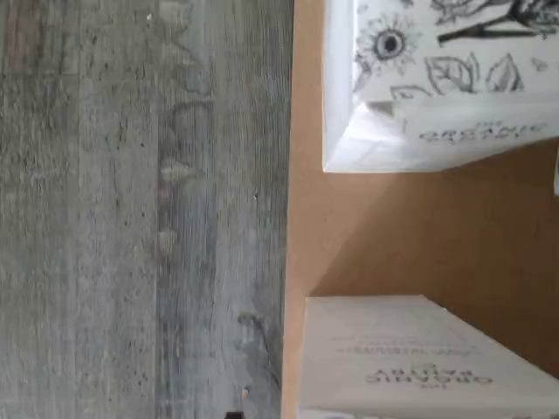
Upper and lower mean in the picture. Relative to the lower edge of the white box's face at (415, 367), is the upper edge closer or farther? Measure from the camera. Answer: farther
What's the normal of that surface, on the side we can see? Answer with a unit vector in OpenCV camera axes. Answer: (-0.03, -1.00, 0.04)
